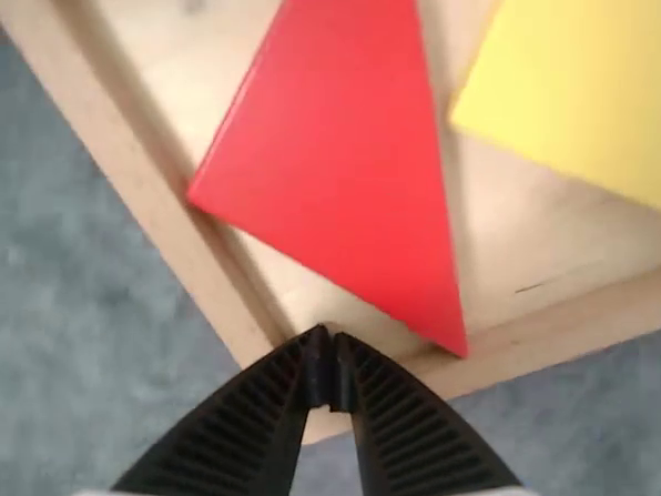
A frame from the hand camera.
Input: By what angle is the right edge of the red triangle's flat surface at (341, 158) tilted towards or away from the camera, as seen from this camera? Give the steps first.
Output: Normal (right, down, forward): (-0.02, 0.40, -0.92)
Result: 0°.
